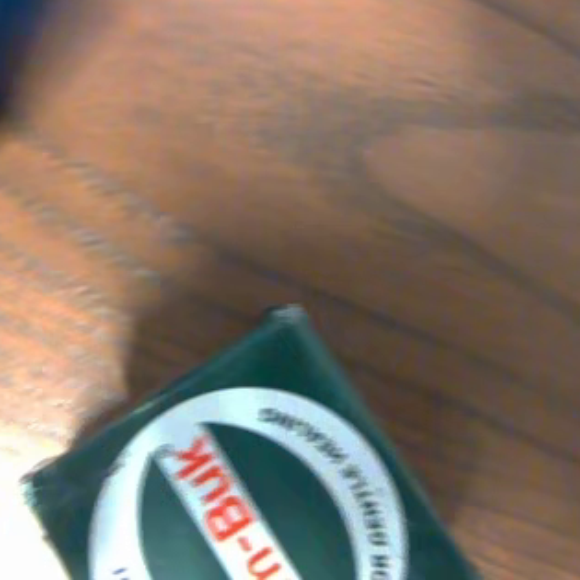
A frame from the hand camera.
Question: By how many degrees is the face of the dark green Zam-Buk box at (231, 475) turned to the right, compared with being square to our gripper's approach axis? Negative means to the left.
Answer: 1

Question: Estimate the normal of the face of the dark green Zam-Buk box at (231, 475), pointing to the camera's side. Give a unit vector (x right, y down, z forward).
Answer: x=0.04, y=-0.13, z=-0.99

